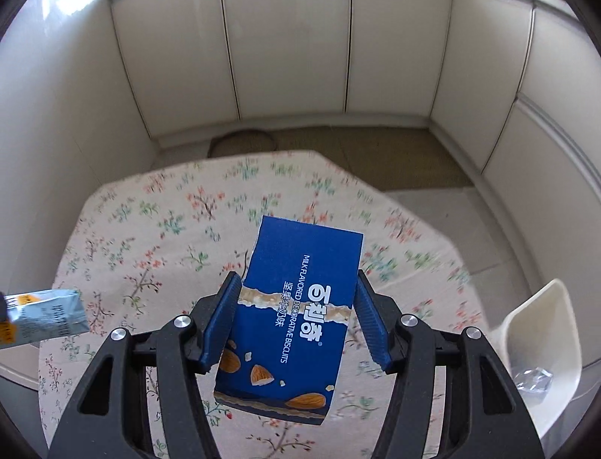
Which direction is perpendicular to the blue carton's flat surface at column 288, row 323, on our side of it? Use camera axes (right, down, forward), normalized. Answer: (0.03, -0.49, -0.87)
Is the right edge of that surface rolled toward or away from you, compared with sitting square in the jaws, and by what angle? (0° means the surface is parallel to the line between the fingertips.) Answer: 0 degrees
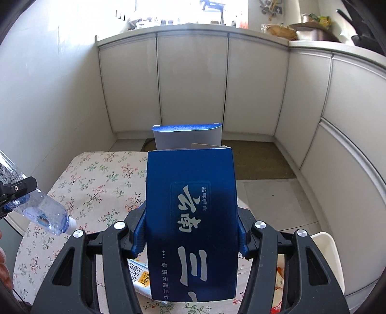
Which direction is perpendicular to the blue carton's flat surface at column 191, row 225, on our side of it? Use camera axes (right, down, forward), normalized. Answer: (-0.07, -0.36, -0.93)
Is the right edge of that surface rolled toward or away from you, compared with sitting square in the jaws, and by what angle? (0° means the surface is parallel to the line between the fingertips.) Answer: 5 degrees toward
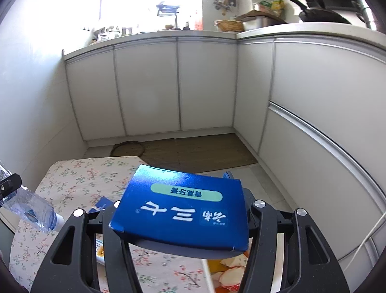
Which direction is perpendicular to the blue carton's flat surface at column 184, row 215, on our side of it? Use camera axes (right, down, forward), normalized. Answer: (0.09, -0.83, -0.55)
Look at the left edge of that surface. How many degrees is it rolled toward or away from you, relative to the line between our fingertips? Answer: 5 degrees toward
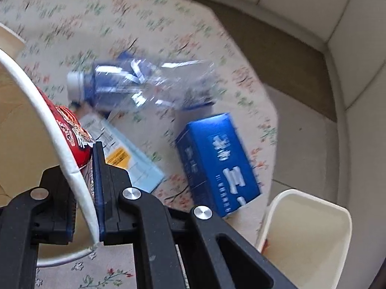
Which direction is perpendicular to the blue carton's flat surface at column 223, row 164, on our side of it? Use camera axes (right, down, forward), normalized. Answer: (0.27, -0.40, -0.88)
